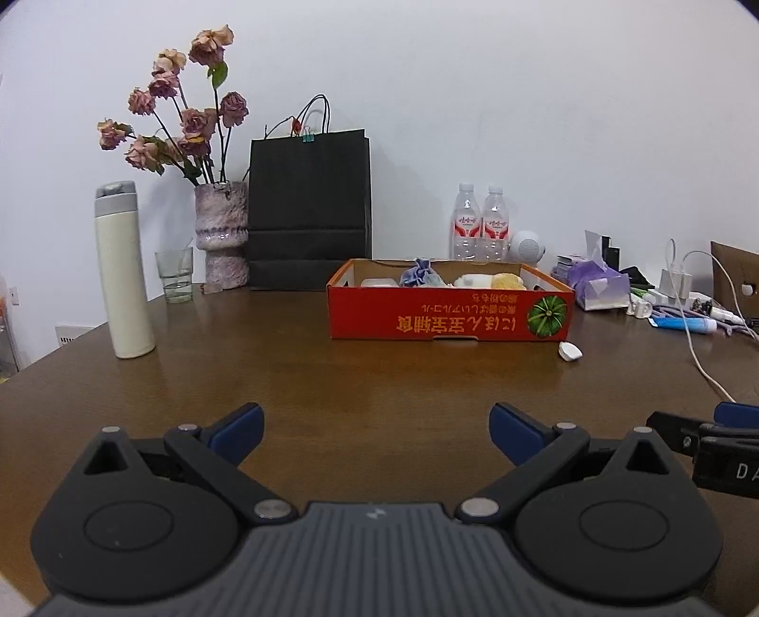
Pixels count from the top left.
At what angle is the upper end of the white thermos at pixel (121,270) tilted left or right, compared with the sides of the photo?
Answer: left by 6°
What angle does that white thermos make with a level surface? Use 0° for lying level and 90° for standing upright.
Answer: 88°
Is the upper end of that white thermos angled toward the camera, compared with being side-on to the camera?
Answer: yes
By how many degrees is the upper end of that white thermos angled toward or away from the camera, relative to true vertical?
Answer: toward by 1°
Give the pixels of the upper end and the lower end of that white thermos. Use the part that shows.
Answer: (117,181) and (136,358)
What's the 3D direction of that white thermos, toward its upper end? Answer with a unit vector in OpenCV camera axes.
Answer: x=0.03, y=-0.96, z=-0.29
